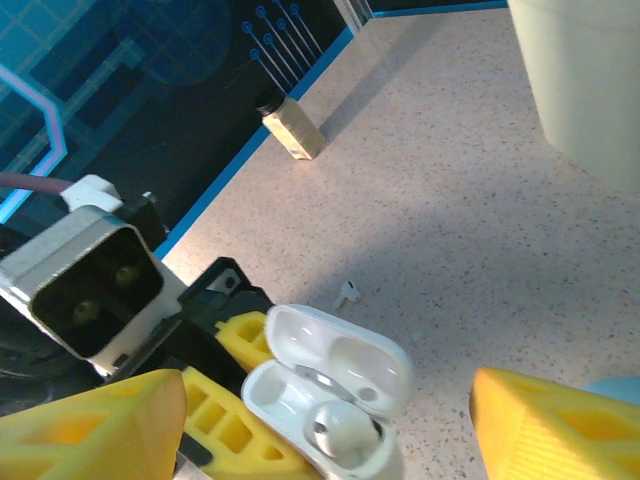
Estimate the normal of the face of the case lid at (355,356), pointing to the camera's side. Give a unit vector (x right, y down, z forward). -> (-0.69, 0.11, -0.71)
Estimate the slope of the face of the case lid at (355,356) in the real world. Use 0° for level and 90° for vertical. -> 38 degrees
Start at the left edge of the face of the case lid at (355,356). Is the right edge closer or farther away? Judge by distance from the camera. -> closer
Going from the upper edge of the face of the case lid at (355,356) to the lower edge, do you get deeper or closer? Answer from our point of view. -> deeper
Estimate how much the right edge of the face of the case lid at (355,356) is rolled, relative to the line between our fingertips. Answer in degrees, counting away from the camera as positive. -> -43
